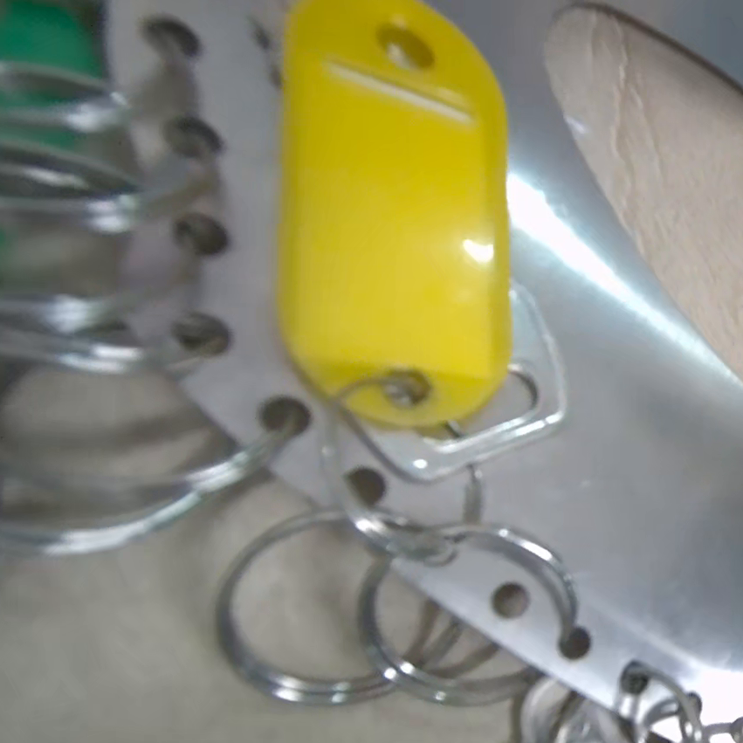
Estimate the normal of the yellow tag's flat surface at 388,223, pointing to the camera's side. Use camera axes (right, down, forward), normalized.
x=-0.02, y=-0.30, z=-0.95
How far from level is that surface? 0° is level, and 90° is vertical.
4°
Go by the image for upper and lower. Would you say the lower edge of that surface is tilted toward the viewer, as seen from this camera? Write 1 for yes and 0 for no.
1
